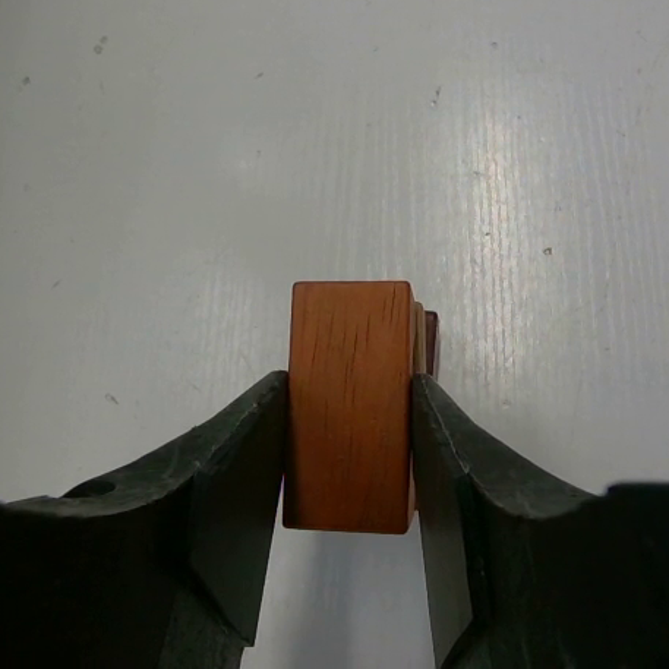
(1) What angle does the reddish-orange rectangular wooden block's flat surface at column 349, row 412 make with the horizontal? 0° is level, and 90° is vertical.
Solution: 2 deg
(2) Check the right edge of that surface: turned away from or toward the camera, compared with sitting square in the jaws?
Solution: Toward the camera
